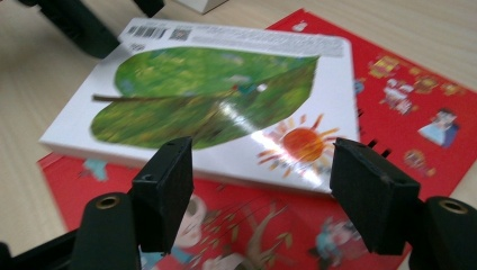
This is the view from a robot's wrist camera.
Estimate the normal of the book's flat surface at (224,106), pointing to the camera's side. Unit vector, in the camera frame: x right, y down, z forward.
x=-0.04, y=-0.53, z=-0.85

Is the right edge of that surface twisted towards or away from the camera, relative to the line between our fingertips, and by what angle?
3° towards

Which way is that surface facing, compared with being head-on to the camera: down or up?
up

